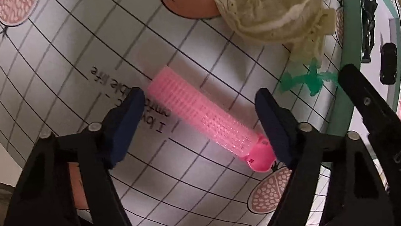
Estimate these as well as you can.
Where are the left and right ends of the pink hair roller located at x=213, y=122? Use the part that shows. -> x=155, y=76 and x=274, y=162
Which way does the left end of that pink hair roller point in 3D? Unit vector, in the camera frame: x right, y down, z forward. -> x=-0.77, y=-0.59, z=-0.25
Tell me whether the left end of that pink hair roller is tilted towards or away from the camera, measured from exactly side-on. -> Towards.
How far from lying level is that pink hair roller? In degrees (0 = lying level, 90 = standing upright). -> 3°.
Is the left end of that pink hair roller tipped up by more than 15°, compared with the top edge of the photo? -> Yes.
